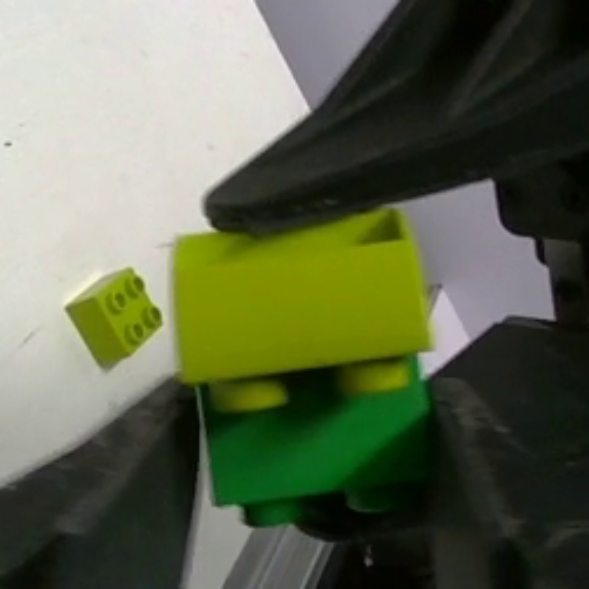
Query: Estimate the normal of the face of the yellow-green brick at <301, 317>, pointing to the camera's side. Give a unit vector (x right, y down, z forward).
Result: x=-0.09, y=-0.14, z=-0.99
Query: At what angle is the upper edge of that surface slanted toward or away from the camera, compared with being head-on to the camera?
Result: 7° away.
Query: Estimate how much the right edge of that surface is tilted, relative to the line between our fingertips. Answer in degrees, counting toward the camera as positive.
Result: 1
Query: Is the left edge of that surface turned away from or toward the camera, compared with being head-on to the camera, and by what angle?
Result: 5° away.
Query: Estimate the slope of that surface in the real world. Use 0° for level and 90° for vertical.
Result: 63°.
